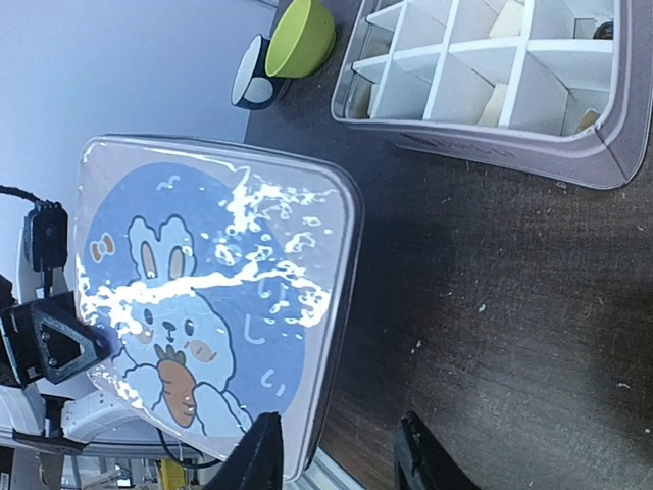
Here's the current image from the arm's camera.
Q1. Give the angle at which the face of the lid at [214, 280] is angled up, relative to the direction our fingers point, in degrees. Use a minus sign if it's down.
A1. 15

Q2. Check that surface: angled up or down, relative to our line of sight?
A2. down

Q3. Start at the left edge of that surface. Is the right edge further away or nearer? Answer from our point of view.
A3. nearer

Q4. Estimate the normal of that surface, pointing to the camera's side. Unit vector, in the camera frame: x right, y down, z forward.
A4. [-0.28, 0.15, -0.95]

